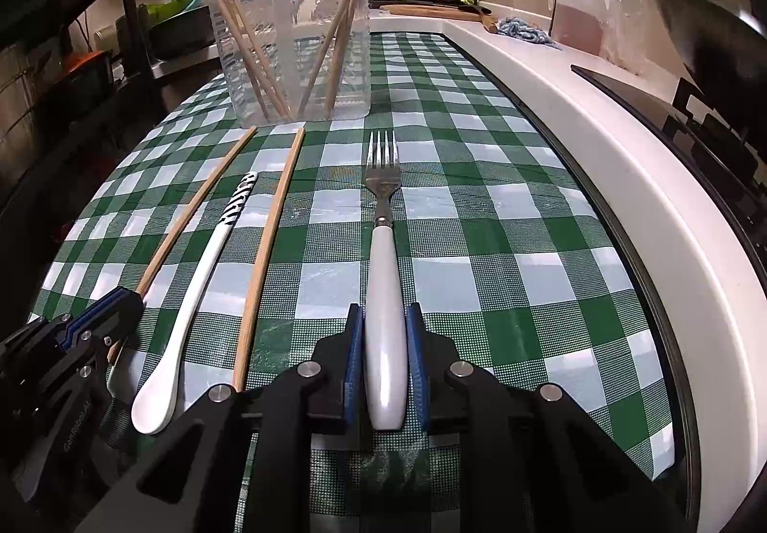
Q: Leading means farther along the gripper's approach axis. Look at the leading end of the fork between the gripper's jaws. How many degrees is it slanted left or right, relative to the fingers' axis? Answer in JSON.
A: {"direction": "left", "degrees": 1}
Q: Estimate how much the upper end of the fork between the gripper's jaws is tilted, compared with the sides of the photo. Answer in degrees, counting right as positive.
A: -1
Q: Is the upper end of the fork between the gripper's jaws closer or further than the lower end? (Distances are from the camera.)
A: further
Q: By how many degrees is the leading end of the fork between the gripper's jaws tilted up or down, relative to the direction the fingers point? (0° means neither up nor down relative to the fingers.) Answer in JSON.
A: {"direction": "up", "degrees": 31}
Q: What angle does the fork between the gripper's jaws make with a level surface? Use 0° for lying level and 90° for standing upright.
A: 4 deg
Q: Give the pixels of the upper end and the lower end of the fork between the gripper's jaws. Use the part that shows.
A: (x=381, y=131) and (x=386, y=430)
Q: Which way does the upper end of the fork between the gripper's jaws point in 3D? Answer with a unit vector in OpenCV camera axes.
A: (-0.01, -0.77, 0.64)
